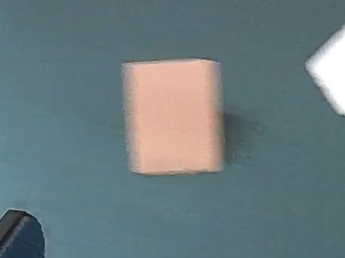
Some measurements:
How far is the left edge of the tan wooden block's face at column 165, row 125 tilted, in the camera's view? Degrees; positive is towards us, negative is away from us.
-14
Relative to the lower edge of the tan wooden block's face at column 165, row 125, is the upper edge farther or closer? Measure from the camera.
Closer.
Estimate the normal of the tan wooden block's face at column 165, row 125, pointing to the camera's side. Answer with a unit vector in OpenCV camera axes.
(-0.22, 0.16, -0.96)
